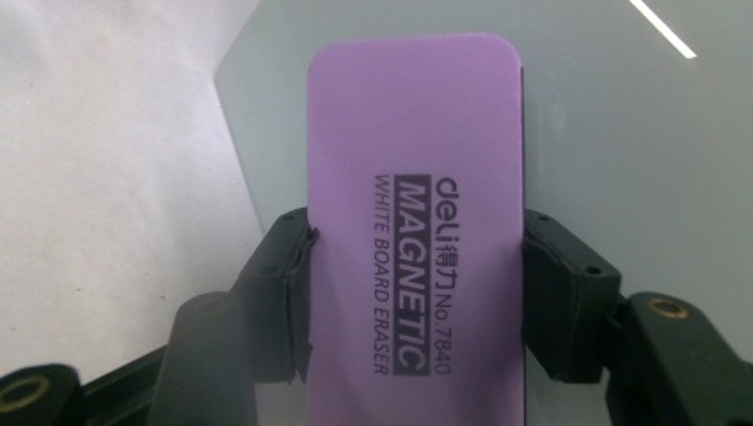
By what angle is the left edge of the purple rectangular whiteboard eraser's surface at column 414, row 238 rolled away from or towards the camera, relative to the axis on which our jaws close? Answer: Away from the camera by 9°
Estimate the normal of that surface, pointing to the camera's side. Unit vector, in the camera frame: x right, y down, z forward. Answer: (-0.15, -0.03, -0.99)
